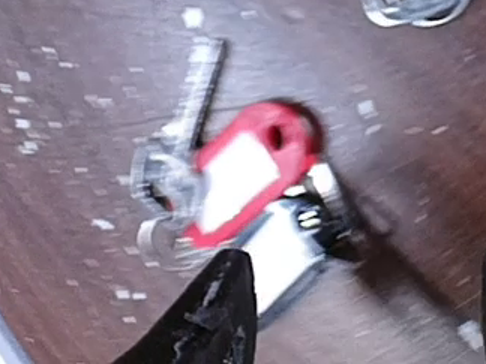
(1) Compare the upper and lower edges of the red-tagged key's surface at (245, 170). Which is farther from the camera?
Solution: lower
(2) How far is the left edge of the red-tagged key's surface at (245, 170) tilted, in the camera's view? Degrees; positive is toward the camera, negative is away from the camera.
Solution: -33
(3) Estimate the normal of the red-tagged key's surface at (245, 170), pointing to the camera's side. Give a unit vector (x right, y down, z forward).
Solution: x=-0.54, y=0.26, z=-0.80
